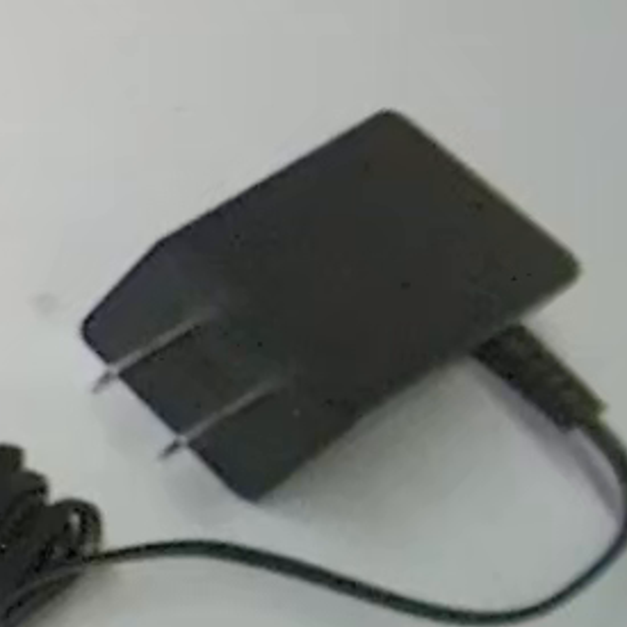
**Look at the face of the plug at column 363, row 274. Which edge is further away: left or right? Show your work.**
Normal (right, down, forward): [0.50, -0.55, -0.67]
Result: the right edge

